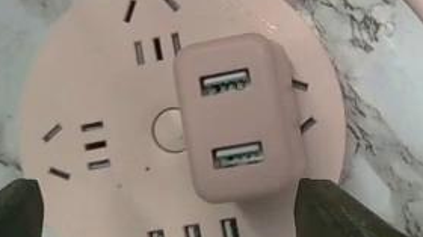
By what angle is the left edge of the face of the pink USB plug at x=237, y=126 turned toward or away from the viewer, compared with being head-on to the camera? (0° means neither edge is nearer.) Away from the viewer by 8 degrees
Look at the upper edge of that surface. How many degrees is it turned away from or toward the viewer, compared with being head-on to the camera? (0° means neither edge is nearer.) Toward the viewer by 1 degree
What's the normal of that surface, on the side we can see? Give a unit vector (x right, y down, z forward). [-0.17, 0.01, -0.98]
